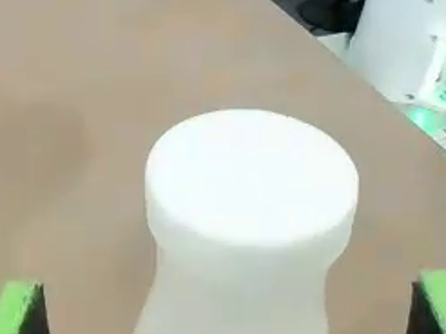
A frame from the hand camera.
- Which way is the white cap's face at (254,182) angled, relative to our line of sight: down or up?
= Up
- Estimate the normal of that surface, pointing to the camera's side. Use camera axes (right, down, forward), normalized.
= x=0.05, y=-0.79, z=-0.62
